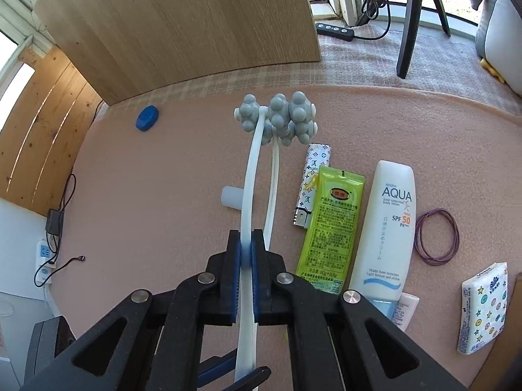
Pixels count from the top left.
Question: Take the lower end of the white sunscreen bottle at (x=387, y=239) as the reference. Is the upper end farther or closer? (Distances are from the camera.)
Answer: Farther

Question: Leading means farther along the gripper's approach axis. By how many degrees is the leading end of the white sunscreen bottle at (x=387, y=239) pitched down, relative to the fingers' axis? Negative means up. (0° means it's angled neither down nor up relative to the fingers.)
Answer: -56

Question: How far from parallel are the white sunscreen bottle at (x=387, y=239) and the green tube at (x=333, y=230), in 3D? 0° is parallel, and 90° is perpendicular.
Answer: 2°

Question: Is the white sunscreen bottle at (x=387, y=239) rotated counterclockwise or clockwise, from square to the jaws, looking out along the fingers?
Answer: Clockwise

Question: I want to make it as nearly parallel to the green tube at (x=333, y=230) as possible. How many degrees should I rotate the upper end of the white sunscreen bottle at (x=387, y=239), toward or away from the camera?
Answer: Turn it 2° toward the camera

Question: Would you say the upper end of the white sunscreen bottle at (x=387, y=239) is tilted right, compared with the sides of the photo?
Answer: Yes

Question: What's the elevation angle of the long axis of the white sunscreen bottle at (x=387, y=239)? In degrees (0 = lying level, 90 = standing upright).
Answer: 4°

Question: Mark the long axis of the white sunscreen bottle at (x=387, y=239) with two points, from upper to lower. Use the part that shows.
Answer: (x=393, y=160) and (x=368, y=315)

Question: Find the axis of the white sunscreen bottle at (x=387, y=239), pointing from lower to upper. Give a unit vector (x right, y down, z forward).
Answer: x=0.29, y=-0.92, z=0.27

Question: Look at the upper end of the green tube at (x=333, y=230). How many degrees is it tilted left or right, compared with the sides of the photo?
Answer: 13° right

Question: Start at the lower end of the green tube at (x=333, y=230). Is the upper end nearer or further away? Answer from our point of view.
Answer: Further away

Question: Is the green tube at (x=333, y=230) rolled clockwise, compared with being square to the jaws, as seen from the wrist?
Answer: Yes

